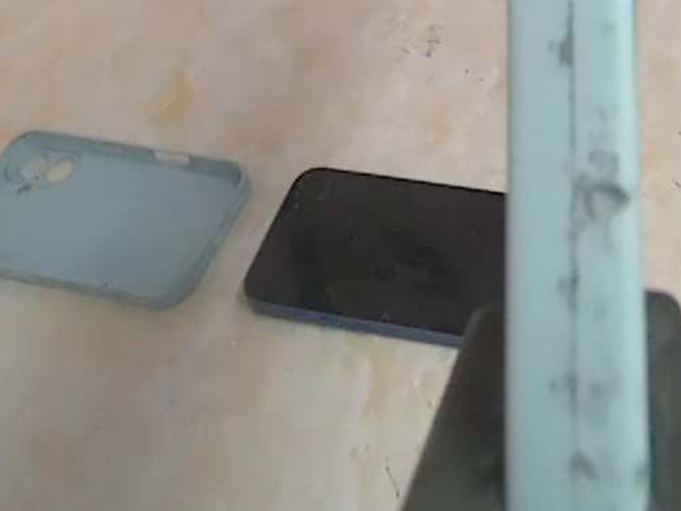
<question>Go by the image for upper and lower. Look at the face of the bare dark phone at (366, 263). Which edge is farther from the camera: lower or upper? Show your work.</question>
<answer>Normal (right, down, forward): [-0.24, -0.58, -0.78]
Result: upper</answer>
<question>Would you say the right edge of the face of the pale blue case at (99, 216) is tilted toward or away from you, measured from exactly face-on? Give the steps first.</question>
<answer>Normal (right, down, forward): [-0.24, -0.60, -0.76]
Result: toward</answer>
